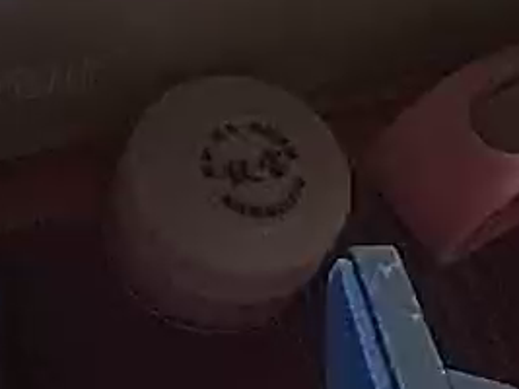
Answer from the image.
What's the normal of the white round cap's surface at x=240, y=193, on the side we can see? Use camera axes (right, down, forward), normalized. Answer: (0.25, -0.45, -0.86)
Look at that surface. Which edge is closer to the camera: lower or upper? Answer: the lower edge
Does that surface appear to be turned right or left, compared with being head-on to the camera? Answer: right
